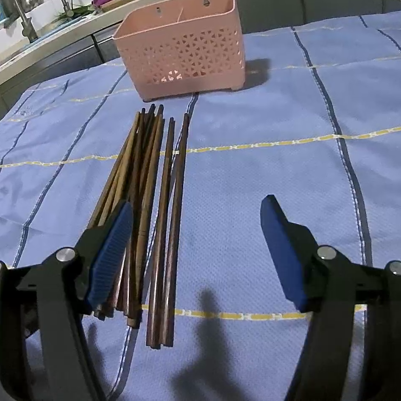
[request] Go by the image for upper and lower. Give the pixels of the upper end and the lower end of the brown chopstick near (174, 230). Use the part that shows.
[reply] (185, 113) and (165, 346)
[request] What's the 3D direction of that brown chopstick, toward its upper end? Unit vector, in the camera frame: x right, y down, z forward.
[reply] (0.02, -0.83, 0.56)
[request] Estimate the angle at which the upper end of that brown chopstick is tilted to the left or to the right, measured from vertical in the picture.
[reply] 5° to the right
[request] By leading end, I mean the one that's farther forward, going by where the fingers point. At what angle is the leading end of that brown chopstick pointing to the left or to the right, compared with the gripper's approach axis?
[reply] 2° to the right
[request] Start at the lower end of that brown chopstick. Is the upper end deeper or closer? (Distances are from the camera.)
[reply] deeper
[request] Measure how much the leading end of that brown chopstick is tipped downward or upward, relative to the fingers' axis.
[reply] 28° upward
